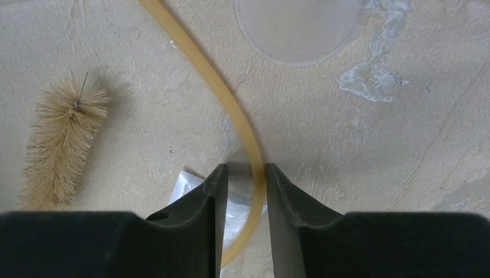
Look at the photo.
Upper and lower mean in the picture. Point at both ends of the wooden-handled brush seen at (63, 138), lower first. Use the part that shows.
(37, 210) and (86, 72)
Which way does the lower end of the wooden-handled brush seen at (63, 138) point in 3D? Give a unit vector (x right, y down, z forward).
(-0.50, 0.82, 0.27)
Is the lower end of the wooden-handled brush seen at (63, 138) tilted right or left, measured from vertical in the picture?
left
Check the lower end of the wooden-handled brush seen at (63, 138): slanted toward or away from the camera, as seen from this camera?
away
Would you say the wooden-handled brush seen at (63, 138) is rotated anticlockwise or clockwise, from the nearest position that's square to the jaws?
clockwise
